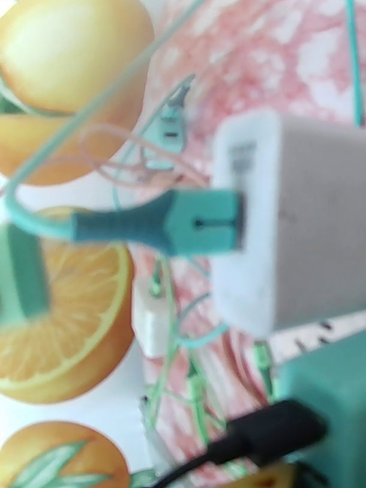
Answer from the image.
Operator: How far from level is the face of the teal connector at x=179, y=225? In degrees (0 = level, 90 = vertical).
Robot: 89°
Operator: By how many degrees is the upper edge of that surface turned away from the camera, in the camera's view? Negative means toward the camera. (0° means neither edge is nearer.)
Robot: -1
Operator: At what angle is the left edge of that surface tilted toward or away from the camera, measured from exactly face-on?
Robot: Toward the camera by 21°
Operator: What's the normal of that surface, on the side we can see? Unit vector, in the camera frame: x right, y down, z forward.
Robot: [0.37, 0.05, -0.93]
